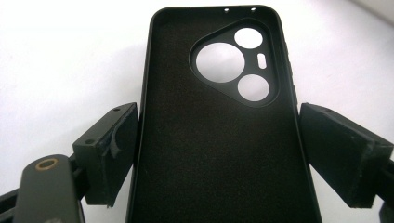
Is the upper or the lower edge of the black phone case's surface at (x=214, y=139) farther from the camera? The upper edge
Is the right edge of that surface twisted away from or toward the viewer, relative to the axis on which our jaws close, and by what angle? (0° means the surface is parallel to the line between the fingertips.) Toward the viewer by 1°
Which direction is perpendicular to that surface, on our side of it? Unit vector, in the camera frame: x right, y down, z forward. [-0.01, -0.44, -0.90]
